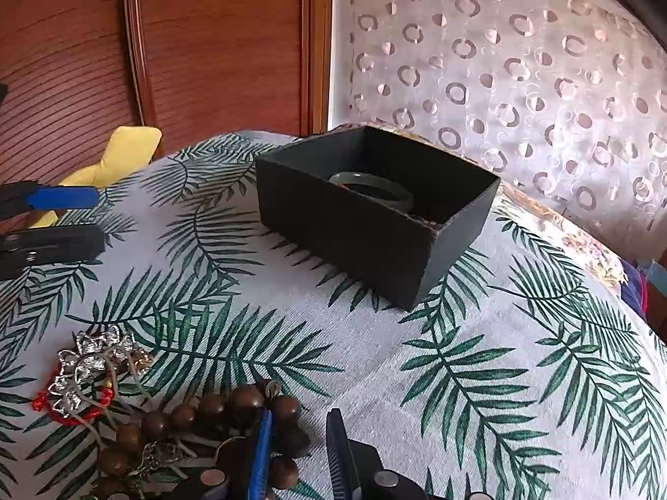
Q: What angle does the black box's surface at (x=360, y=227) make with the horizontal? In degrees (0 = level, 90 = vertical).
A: 89°.
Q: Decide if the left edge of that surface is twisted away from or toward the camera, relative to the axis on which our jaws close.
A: Away.
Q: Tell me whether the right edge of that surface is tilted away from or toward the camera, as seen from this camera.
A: Toward.
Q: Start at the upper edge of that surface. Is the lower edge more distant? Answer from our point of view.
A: Yes.
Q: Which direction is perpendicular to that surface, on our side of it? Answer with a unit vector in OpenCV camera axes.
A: x=-0.65, y=0.45, z=-0.62
